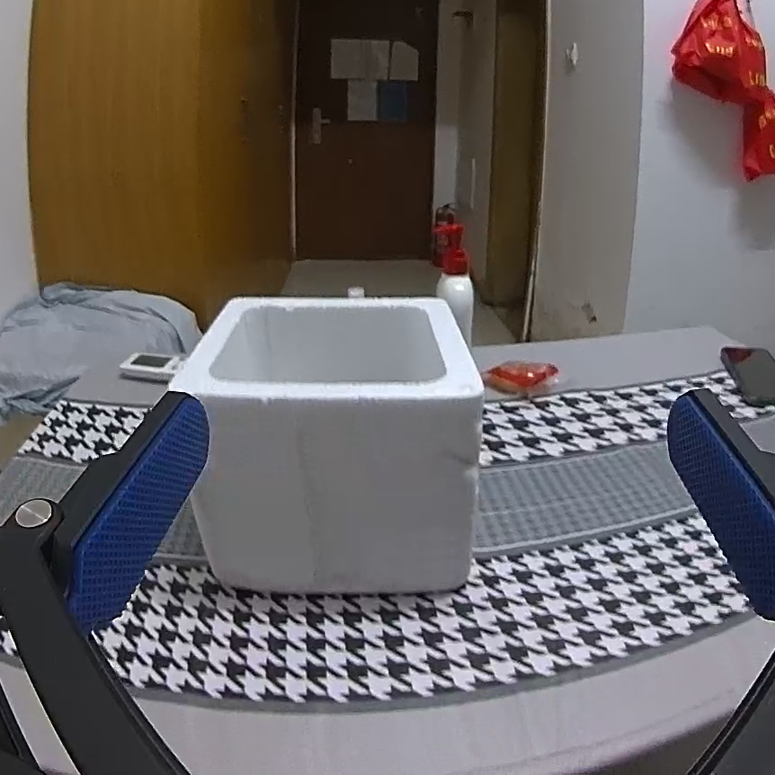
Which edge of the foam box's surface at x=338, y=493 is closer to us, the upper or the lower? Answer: The upper edge.
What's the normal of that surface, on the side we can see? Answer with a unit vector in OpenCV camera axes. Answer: (0.04, 0.46, -0.89)
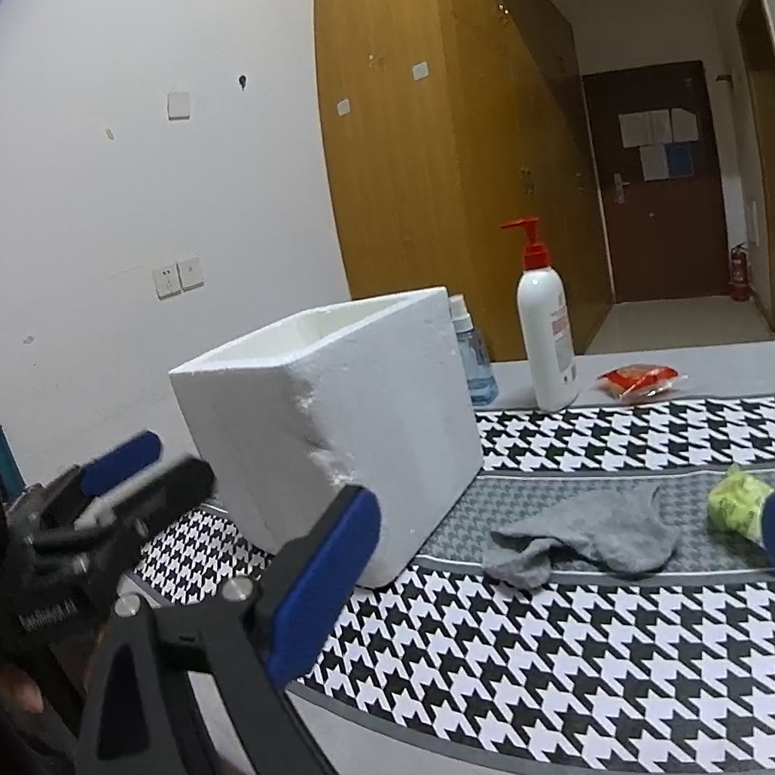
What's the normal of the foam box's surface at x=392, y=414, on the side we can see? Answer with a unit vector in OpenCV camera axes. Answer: (0.76, -0.02, -0.65)
